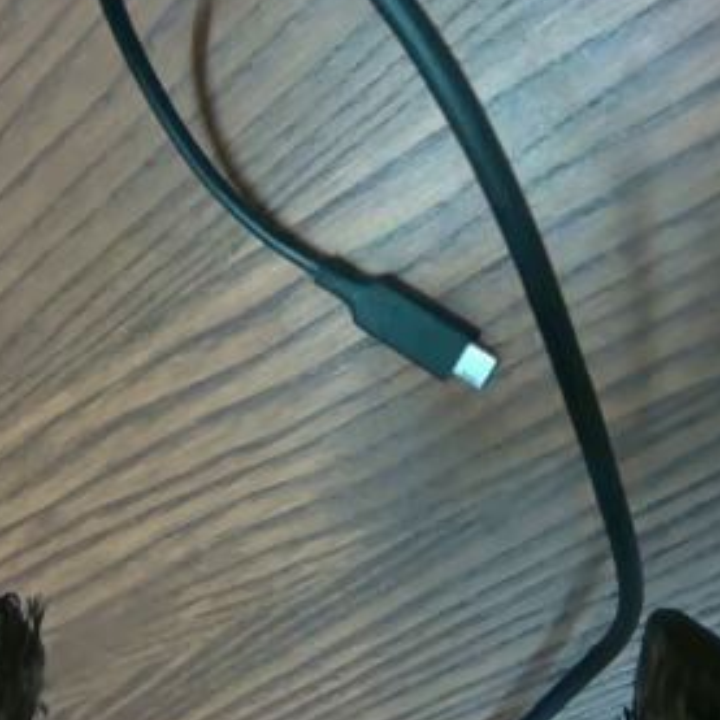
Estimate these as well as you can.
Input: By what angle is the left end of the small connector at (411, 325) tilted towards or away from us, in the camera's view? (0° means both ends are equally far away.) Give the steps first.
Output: Ends: left (330, 276); right (492, 373)
Axis, right to left (right, down, forward): x=-0.84, y=-0.52, z=0.15
Result: away by 7°
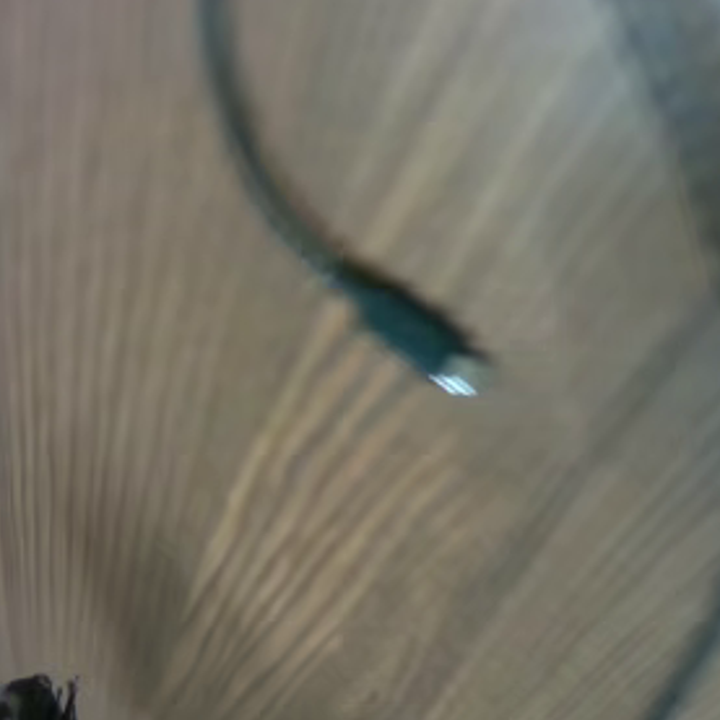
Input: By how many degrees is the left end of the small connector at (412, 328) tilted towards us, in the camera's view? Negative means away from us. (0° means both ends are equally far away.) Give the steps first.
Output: Ends: left (341, 266); right (481, 389)
Axis, right to left (right, down, forward): x=-0.72, y=-0.64, z=0.27
Result: -15
